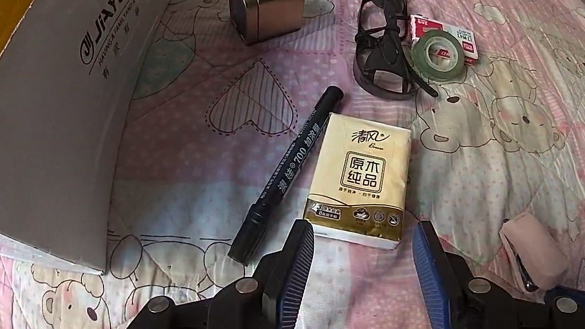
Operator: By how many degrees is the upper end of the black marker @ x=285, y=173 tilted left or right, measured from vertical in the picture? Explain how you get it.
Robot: Ends: upper x=337, y=87; lower x=236, y=261
Result: 30 degrees right
